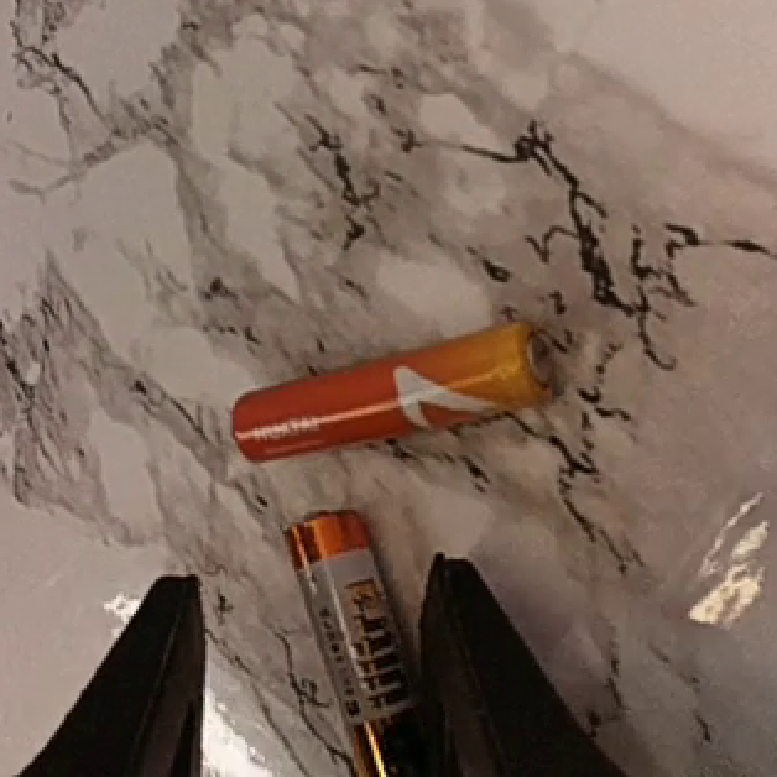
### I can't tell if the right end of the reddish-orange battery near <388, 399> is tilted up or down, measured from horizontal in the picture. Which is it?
up

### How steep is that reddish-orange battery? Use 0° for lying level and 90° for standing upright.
0°

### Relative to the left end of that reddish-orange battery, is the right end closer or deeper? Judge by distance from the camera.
closer

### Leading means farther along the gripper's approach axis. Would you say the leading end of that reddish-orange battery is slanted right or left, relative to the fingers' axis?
left

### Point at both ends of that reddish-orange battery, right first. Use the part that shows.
<540, 361> and <234, 433>

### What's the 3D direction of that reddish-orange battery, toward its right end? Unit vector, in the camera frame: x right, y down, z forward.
[0.86, -0.21, -0.47]

